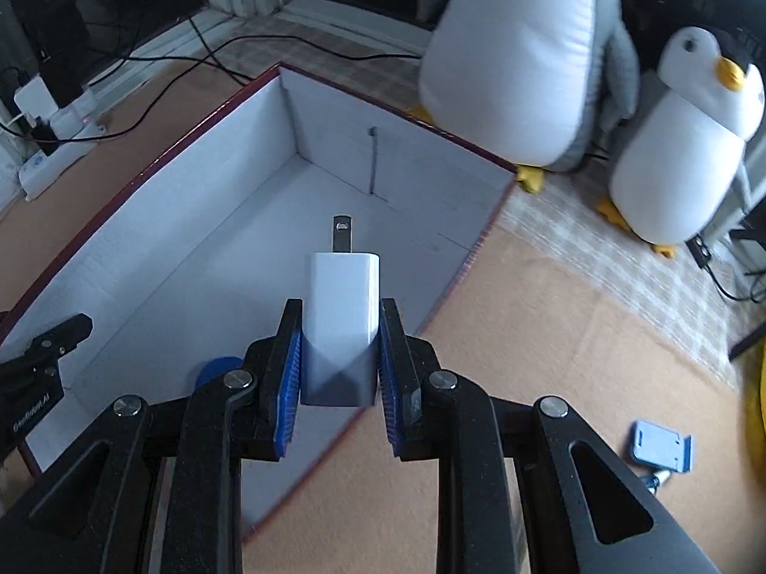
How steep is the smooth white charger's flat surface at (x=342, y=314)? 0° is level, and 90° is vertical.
11°.
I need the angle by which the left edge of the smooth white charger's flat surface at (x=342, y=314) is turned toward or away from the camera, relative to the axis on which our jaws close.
1° toward.
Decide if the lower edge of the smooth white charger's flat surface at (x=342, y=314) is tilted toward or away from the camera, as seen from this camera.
Toward.
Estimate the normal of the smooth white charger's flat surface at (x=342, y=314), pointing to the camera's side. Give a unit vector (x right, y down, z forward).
[0.13, -0.21, -0.97]
